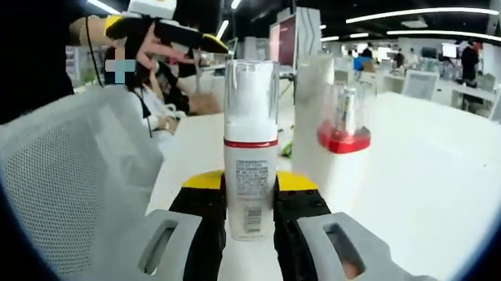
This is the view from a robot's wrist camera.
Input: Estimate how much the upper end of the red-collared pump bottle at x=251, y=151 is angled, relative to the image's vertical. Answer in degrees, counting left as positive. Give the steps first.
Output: Ends: upper x=254, y=60; lower x=248, y=240
Result: -2
